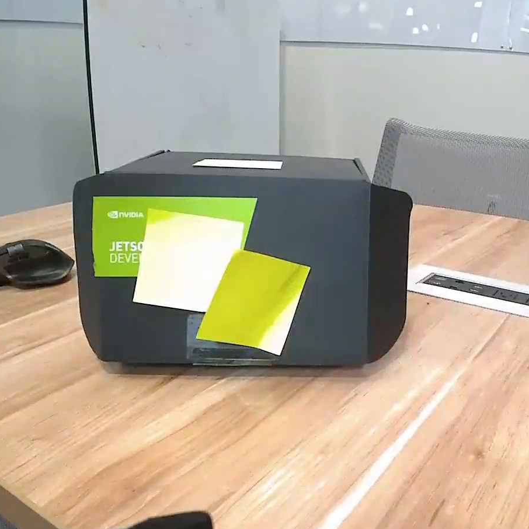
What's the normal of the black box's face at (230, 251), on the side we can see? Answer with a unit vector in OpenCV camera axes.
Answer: x=-0.11, y=-0.06, z=-0.99
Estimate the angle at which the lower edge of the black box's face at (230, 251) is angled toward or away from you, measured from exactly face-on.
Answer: toward me by 5°
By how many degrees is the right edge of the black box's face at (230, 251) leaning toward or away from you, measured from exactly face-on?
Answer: toward me by 10°
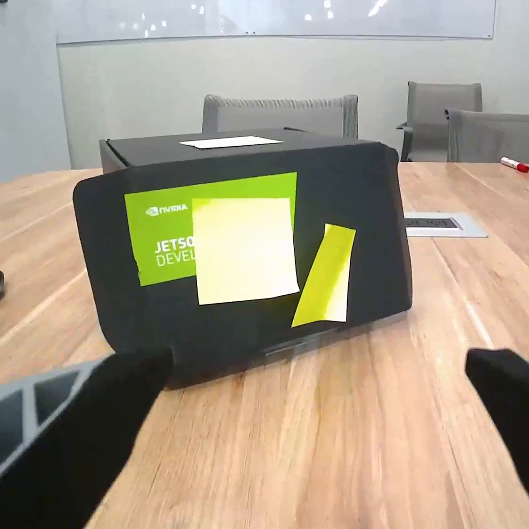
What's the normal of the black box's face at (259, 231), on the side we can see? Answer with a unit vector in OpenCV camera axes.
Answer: x=0.33, y=-0.01, z=-0.94
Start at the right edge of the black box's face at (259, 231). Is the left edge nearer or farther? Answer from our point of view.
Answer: nearer
